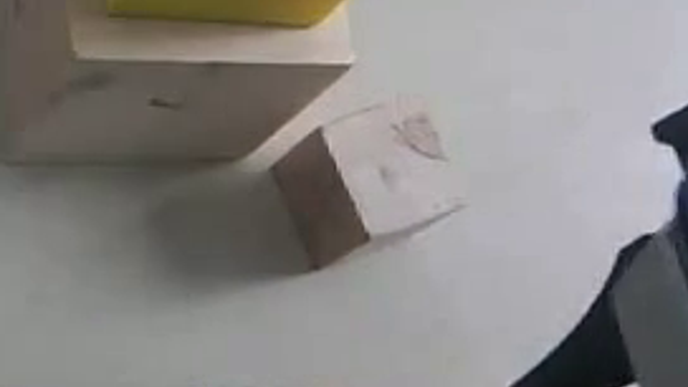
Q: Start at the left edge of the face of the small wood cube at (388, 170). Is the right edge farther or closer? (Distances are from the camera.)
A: farther
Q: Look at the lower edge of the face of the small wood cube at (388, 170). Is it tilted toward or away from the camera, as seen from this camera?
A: toward the camera
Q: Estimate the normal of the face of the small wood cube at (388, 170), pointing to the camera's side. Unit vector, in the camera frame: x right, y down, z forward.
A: x=0.44, y=-0.31, z=-0.84
